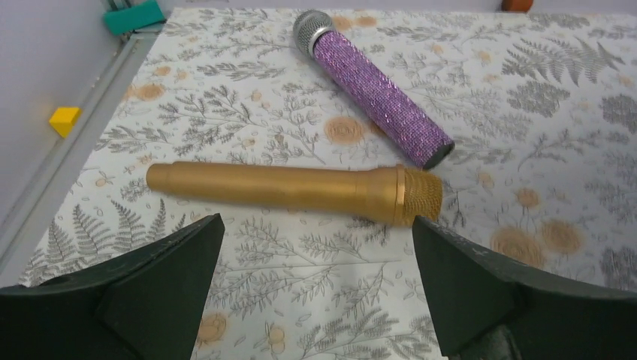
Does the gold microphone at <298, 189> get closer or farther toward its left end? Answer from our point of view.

Farther.

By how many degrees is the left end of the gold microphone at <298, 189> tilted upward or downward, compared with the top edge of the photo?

5 degrees up.

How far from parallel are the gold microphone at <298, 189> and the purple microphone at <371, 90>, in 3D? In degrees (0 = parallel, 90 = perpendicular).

49 degrees.

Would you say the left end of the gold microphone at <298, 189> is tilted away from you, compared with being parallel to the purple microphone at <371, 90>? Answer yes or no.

No.

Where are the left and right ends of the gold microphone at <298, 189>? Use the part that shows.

<146, 176> and <441, 201>

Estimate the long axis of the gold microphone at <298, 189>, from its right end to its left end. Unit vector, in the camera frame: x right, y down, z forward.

(-0.98, -0.08, 0.19)

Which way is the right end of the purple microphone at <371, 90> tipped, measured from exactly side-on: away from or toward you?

Toward.

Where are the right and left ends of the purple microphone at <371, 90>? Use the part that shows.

<442, 159> and <297, 17>

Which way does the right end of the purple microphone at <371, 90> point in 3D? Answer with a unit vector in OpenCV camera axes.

(0.52, 0.71, -0.47)

